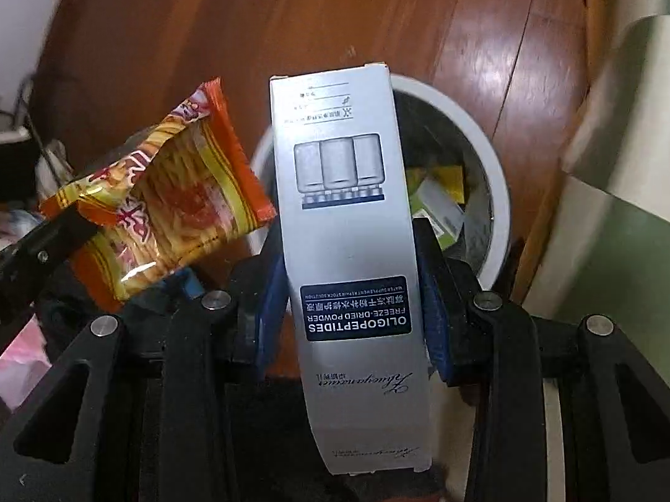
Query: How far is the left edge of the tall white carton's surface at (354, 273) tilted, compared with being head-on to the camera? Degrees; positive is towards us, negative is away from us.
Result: -4
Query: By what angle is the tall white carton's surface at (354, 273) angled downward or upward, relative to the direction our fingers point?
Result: Up by 27 degrees.
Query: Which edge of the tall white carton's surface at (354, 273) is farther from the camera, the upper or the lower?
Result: Lower.
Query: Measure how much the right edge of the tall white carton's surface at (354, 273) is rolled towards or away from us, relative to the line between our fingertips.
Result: Towards by 5 degrees.
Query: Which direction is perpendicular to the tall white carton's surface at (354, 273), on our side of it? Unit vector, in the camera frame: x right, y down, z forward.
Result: (-0.12, 0.11, -0.99)
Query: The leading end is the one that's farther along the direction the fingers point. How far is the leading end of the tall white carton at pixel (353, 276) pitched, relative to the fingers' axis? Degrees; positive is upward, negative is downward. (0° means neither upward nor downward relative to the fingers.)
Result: 63
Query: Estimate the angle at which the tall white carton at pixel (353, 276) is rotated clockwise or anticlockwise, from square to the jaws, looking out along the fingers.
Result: Anticlockwise by 8 degrees.
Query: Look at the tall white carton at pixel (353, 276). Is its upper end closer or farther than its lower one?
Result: Closer.
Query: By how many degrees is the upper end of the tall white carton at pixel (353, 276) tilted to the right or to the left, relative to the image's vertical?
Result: Left by 7 degrees.
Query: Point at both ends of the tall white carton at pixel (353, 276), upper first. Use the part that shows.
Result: (328, 68) and (380, 478)
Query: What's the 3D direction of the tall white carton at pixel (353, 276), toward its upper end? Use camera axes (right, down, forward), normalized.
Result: (-0.12, -0.99, -0.10)
